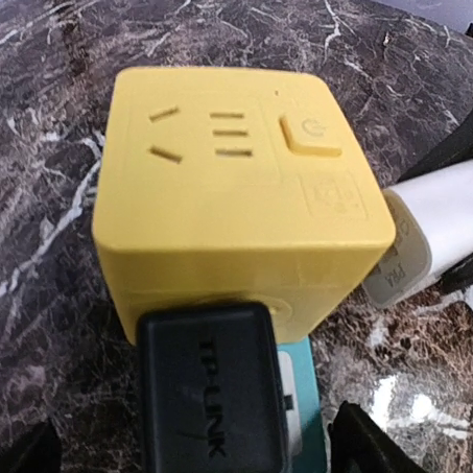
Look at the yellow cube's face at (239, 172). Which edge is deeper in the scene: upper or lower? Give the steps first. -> Normal (right, down, forward): [0.13, -0.54, -0.83]
Result: The upper edge
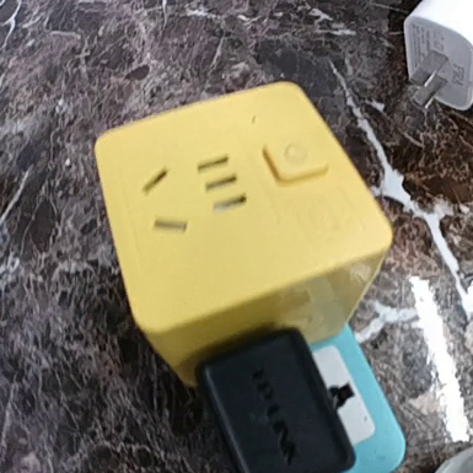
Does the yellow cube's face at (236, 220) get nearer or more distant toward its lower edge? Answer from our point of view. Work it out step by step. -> Normal (right, down, forward): [-0.06, -0.49, -0.87]
Result: Nearer
